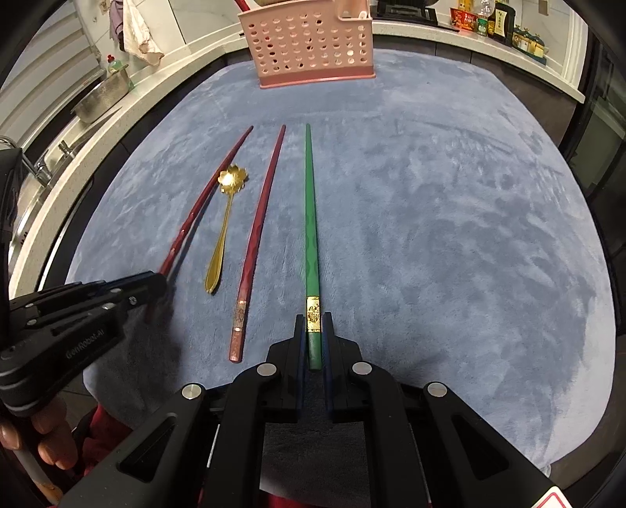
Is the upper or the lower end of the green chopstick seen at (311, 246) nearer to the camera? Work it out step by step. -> Ends: upper (308, 123); lower (315, 370)
Axis, lower to upper (right, down, forward): x=-0.03, y=-0.83, z=0.55
Result: the lower end
